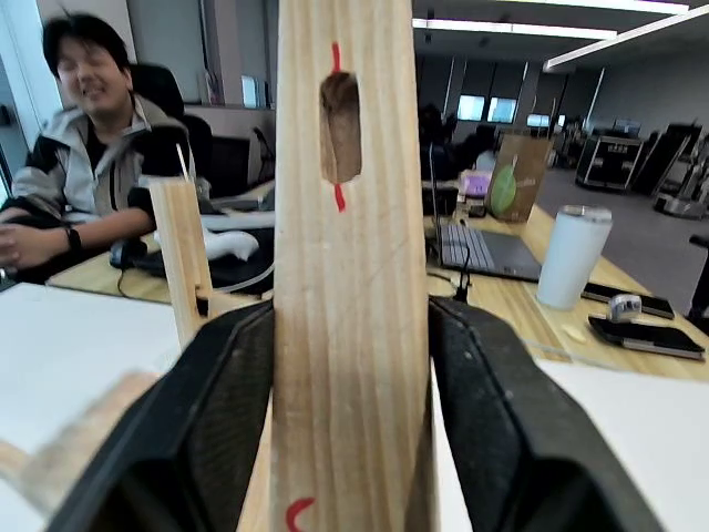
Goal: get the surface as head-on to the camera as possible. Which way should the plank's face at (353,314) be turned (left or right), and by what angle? turn it right by 8 deg
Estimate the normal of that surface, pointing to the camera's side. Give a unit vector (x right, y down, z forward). [-0.14, -0.16, -0.98]
